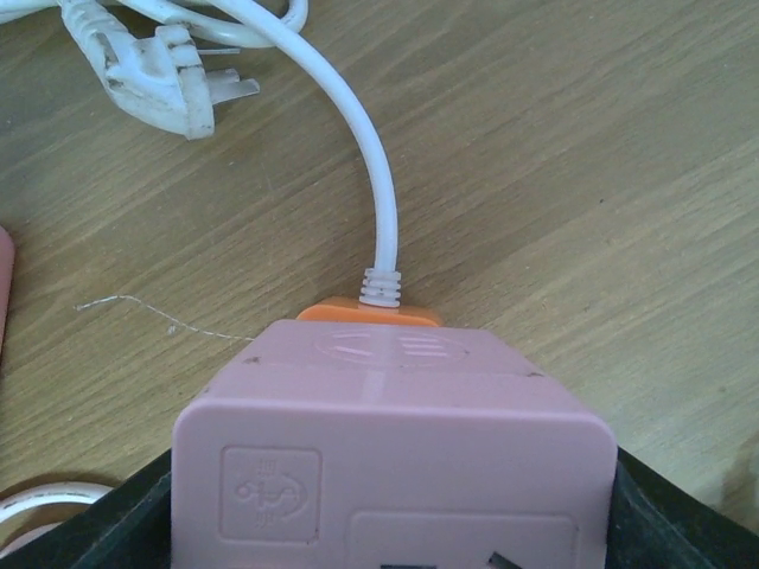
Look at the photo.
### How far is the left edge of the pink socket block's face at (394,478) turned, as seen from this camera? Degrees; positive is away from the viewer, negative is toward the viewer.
-5

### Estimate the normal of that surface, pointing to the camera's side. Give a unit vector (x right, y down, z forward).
x=0.05, y=0.04, z=-1.00

